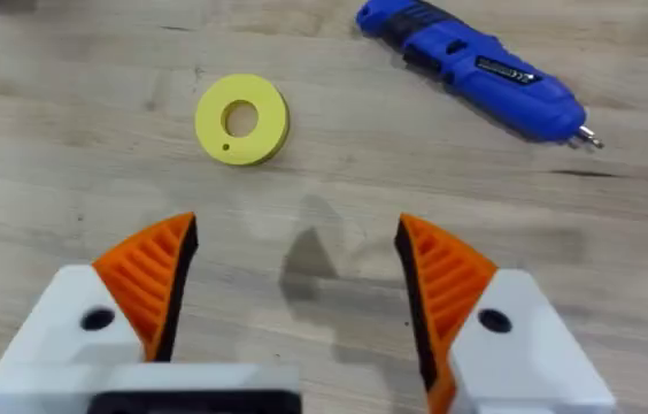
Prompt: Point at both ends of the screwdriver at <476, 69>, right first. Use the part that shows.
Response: <605, 143> and <362, 4>

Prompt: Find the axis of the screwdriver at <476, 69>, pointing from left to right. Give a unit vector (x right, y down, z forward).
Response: (0.79, 0.59, -0.17)

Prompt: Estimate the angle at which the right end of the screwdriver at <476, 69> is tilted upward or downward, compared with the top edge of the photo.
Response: 30° down

